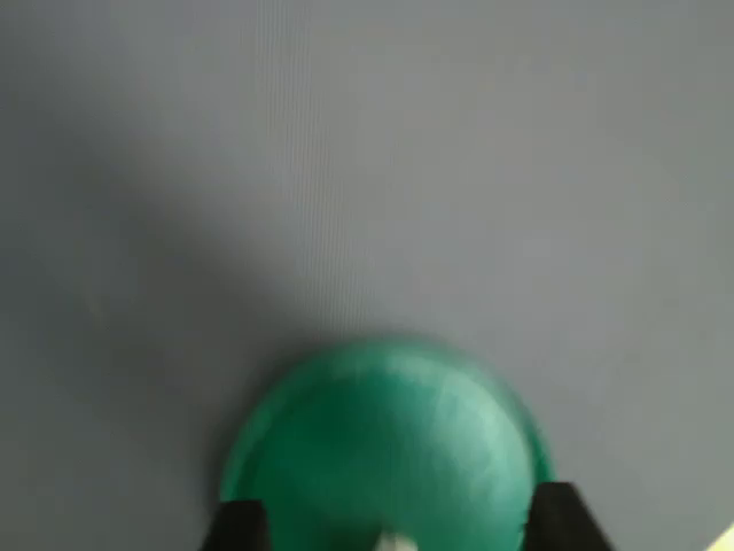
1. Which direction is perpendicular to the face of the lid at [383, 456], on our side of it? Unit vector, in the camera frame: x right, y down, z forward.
[0.07, 0.12, -0.99]
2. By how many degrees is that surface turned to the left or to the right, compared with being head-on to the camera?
6 degrees to the right
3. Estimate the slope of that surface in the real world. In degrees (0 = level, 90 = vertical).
2 degrees
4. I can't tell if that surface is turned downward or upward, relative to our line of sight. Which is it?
downward
